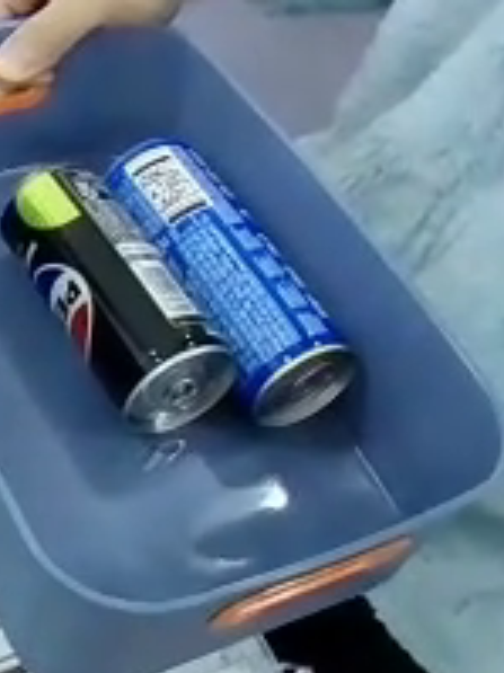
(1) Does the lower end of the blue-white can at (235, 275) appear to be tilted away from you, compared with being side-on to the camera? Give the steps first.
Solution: Ends: lower (322, 410); upper (141, 144)
Axis, upper to lower (right, down, forward): x=0.47, y=0.75, z=-0.46
Result: no
